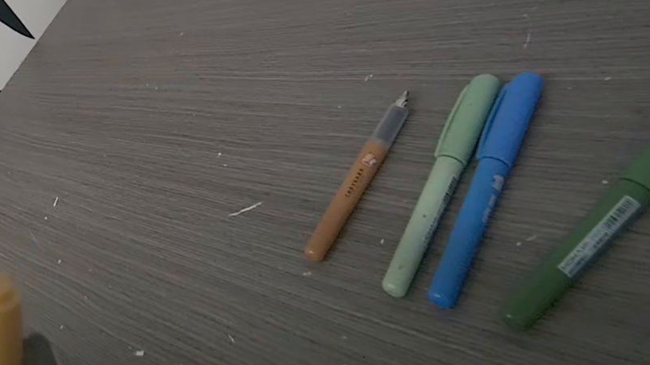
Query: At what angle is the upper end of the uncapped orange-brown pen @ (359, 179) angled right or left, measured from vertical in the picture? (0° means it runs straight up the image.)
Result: right by 30°
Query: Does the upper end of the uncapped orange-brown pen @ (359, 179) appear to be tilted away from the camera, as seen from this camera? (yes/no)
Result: yes
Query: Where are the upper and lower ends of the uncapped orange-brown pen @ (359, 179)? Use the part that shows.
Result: (409, 93) and (311, 262)
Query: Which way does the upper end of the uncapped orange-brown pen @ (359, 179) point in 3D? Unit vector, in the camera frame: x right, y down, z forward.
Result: (0.46, -0.78, 0.43)
